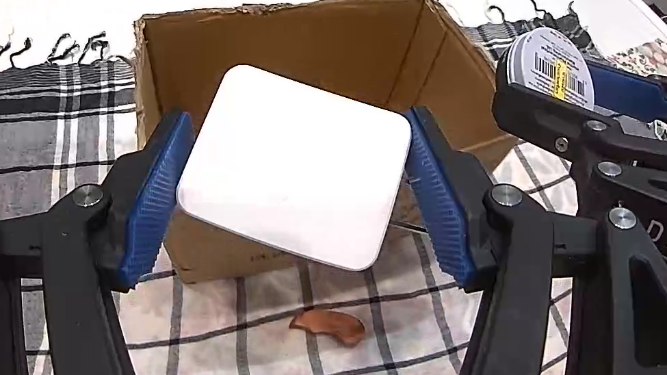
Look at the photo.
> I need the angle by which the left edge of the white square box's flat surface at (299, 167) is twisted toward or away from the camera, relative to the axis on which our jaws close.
2° toward
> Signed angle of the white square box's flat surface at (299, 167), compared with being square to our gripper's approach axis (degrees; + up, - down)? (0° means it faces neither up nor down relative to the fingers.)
40
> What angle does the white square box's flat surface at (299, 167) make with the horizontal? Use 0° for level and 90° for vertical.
27°
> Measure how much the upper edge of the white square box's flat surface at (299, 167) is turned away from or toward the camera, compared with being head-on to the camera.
3° away
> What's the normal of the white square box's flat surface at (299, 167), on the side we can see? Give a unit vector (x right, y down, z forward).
[0.14, 0.00, -0.99]
